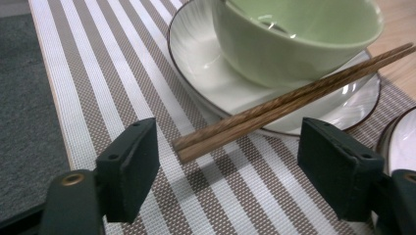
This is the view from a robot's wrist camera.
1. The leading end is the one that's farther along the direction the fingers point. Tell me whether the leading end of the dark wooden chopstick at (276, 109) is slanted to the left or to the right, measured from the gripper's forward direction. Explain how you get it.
Ends: right (414, 46); left (176, 153)
Axis, left to right (right, down, forward): x=0.86, y=-0.35, z=0.38
Fingers: x=0.00, y=-0.30, z=0.95
Result: to the right
